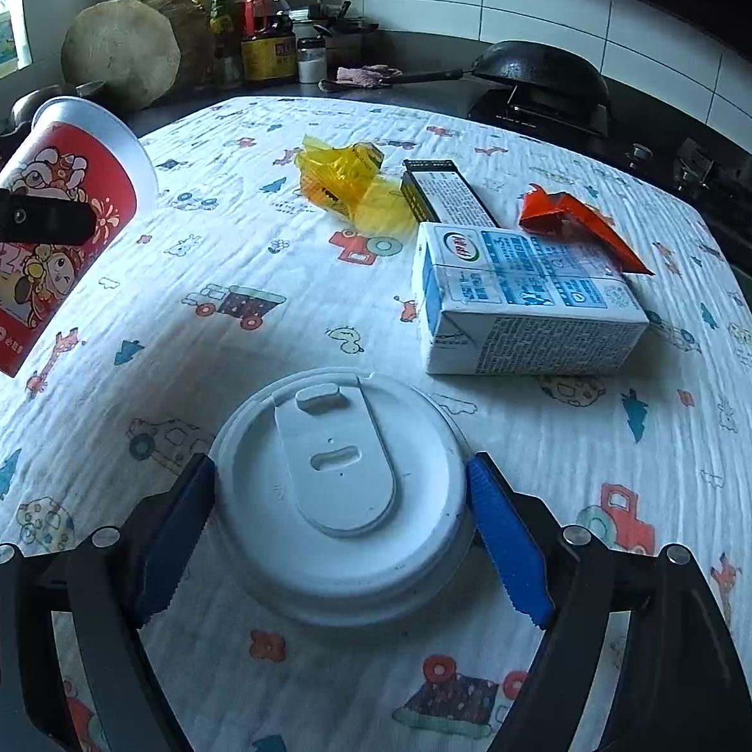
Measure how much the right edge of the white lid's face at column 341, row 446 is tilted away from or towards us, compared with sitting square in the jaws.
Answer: Towards by 1°.
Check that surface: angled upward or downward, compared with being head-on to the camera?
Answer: Up.
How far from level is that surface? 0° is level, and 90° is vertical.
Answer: 5°.
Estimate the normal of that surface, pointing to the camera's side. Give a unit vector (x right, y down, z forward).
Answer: [0.06, -0.55, -0.83]
